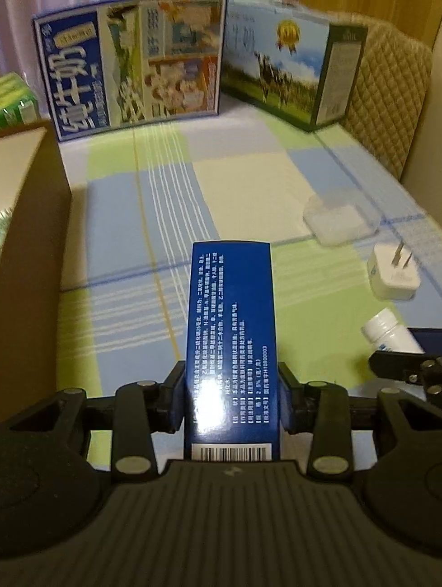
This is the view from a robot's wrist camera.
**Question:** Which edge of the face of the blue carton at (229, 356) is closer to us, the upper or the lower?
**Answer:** Lower

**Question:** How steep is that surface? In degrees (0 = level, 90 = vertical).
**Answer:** 9°

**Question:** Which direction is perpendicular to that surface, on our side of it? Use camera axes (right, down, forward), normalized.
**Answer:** x=-0.02, y=-0.43, z=-0.90

